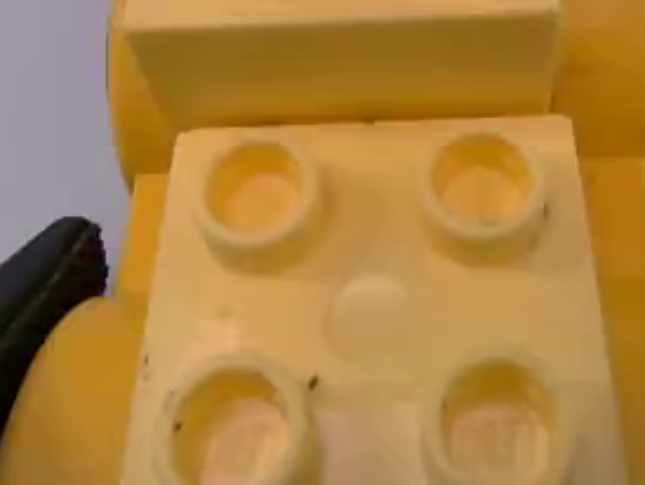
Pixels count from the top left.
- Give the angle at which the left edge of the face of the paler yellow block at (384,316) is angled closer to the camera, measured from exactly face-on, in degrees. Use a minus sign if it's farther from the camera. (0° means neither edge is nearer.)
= -4
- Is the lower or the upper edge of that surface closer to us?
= the lower edge
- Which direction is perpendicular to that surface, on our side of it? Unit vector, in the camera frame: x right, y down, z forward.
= x=-0.13, y=-0.39, z=-0.91
